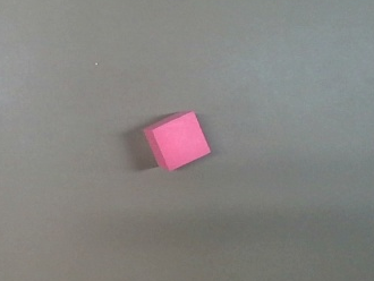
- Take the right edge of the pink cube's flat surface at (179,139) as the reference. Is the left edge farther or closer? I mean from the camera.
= closer
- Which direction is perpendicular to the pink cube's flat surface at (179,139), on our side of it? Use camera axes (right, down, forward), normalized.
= (0.27, 0.05, -0.96)
